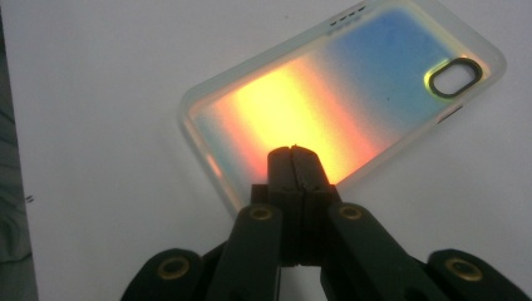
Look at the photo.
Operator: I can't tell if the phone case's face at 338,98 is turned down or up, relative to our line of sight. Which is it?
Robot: up
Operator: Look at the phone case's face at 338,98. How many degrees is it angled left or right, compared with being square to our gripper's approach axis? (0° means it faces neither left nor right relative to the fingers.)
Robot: right by 1°
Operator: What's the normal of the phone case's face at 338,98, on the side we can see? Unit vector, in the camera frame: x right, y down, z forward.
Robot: (0.03, -0.35, -0.94)
